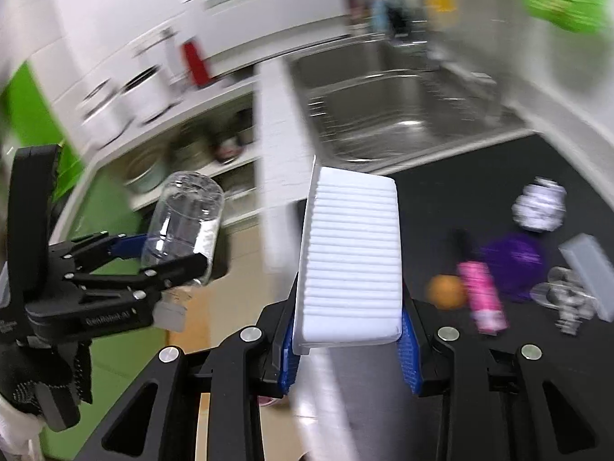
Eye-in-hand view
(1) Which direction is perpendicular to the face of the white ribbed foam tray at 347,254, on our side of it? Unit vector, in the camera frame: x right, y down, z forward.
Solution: (0.04, -0.45, -0.89)
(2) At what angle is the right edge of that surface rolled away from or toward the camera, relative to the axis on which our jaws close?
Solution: 10 degrees away
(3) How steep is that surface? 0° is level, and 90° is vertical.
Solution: 22 degrees
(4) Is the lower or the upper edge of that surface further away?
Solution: Upper
